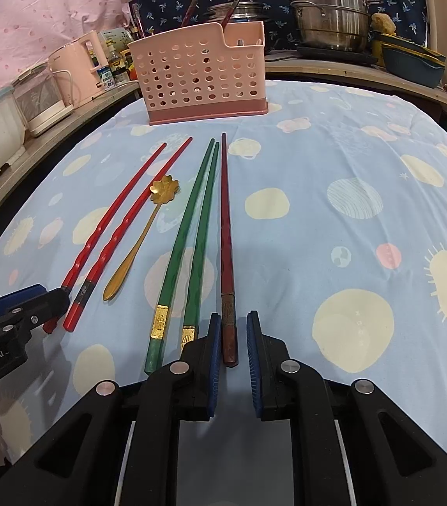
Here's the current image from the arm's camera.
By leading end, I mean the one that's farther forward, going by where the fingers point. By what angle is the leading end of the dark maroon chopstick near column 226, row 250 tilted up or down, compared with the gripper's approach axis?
Up by 39 degrees.
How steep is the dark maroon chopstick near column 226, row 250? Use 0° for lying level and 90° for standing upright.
1 degree.
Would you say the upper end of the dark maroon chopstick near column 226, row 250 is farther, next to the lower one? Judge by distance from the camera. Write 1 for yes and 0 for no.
1
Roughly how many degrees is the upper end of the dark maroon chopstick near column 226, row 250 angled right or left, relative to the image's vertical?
Left by 2 degrees.
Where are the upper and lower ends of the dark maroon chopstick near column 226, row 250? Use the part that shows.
column 223, row 133 and column 230, row 367
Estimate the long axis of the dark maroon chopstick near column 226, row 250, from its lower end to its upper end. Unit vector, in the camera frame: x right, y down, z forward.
(-0.02, -0.79, 0.62)
